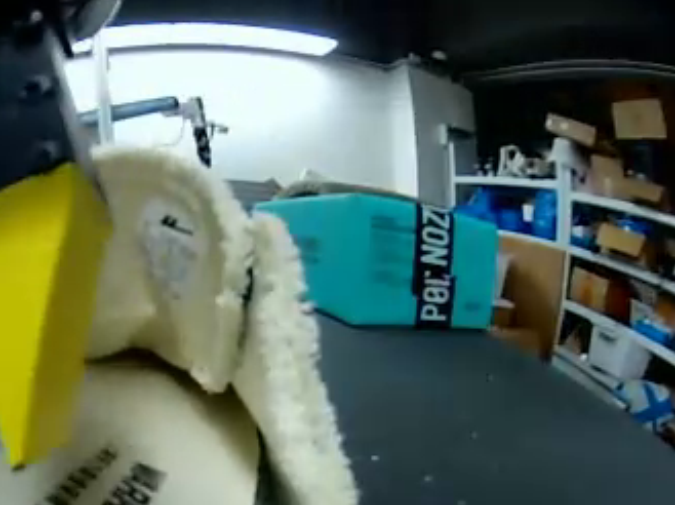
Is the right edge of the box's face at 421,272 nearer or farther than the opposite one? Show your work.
Normal (right, down, forward): [0.47, 0.07, -0.88]
Result: Farther.
